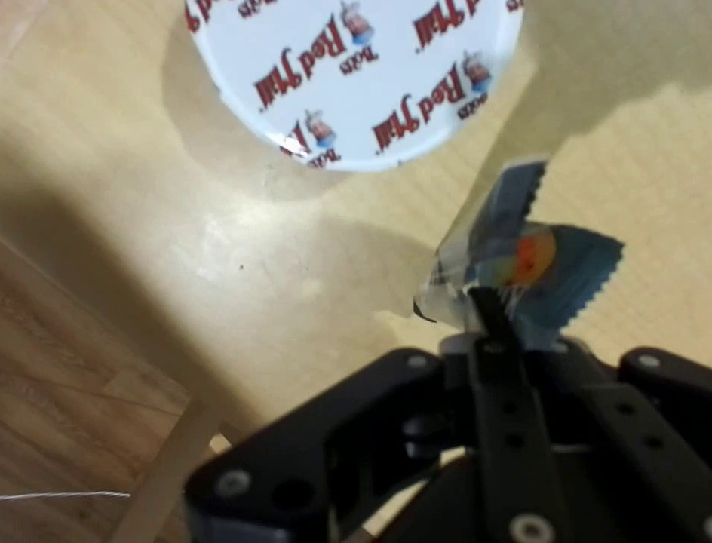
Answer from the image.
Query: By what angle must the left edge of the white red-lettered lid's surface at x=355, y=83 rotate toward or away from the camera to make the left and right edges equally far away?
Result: Turn it toward the camera by 6 deg.
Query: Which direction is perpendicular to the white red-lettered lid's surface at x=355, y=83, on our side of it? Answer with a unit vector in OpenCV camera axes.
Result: (-0.09, 0.43, -0.90)
